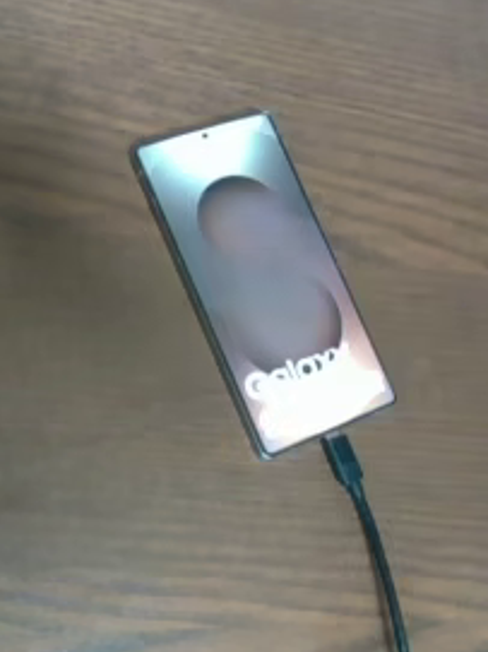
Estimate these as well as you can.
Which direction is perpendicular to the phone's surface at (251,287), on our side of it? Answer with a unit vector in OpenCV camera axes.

x=0.32, y=-0.25, z=-0.91

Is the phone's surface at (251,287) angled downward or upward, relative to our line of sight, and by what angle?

18 deg up

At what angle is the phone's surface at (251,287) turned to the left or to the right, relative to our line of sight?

20 deg right

